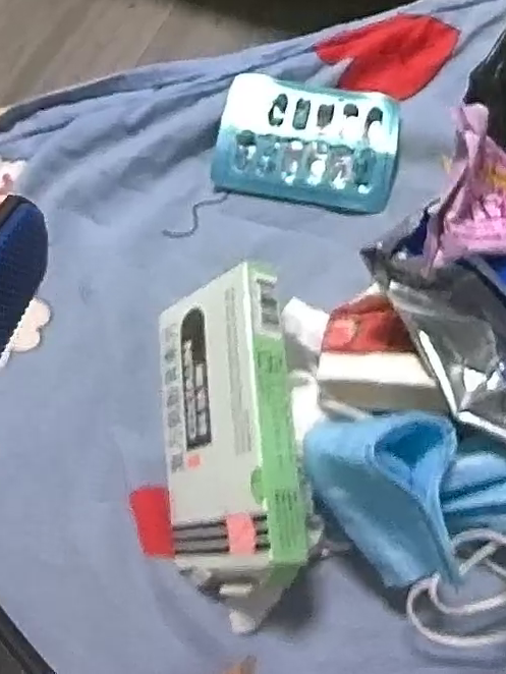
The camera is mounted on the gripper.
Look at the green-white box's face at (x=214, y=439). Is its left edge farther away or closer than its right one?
farther away
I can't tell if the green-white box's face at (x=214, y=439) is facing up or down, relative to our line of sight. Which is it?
up
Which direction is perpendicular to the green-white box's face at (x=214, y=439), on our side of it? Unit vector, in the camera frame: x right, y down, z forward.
(-0.80, -0.17, -0.58)
